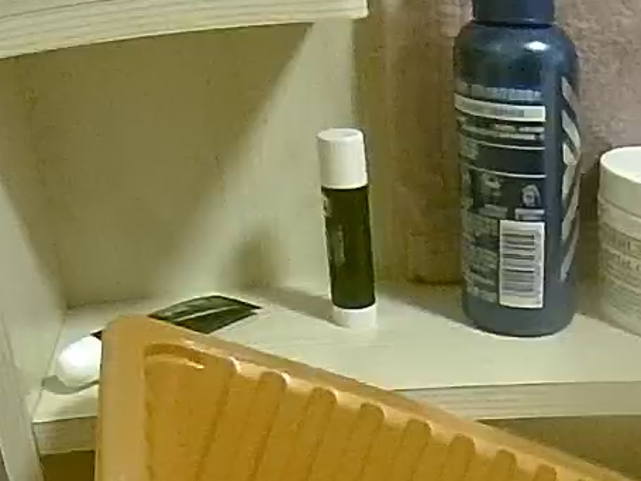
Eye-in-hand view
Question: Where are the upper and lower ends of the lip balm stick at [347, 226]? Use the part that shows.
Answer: [341, 128] and [352, 325]

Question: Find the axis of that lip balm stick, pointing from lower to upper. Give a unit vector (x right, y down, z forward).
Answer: x=-0.05, y=-0.96, z=-0.29

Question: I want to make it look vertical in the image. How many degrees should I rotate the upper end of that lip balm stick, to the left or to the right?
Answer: Turn it 3° to the right

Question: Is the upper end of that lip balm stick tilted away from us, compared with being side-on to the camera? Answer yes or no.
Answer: No

